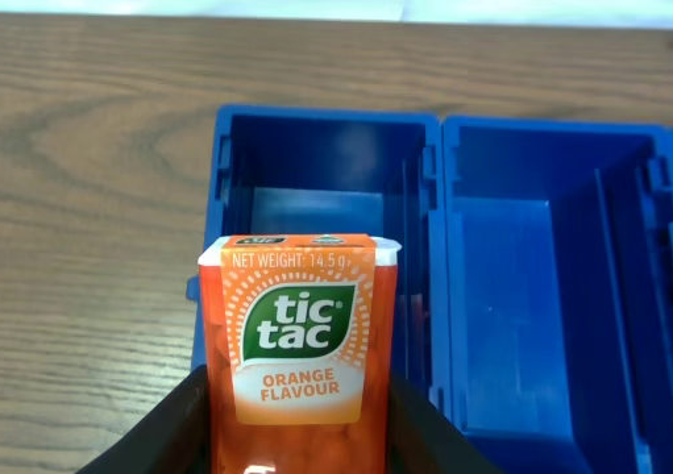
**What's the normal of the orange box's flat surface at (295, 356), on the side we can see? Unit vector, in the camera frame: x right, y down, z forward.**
(0.08, 0.16, -0.98)

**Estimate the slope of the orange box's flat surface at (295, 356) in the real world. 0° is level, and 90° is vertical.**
24 degrees

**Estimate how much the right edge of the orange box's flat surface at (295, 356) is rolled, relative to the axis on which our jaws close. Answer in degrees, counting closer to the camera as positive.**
-2

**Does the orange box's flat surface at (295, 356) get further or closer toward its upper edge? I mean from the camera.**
Closer

